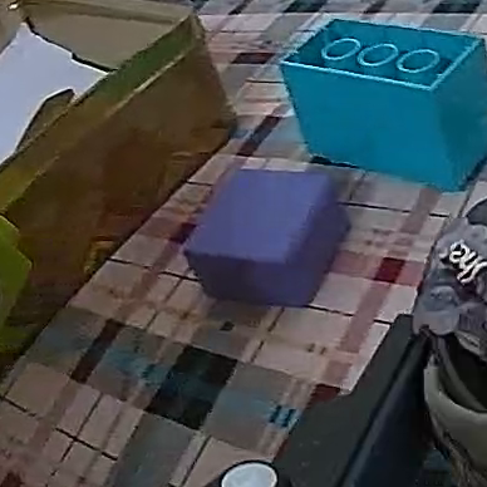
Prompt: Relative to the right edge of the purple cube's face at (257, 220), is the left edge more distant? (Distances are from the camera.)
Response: yes

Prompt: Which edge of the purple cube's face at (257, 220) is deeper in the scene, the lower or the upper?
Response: upper

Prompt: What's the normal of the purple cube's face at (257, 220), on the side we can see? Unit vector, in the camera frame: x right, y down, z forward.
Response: (-0.36, -0.71, -0.61)

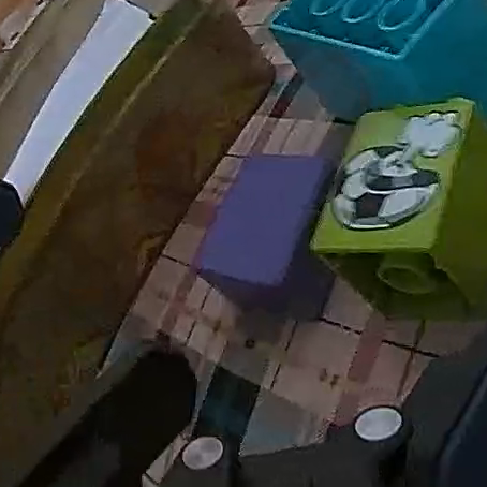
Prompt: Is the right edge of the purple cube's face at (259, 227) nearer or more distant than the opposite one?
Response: nearer

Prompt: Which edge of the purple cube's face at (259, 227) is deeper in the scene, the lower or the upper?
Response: upper

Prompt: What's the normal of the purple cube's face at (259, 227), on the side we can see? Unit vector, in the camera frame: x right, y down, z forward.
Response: (-0.64, -0.50, -0.58)

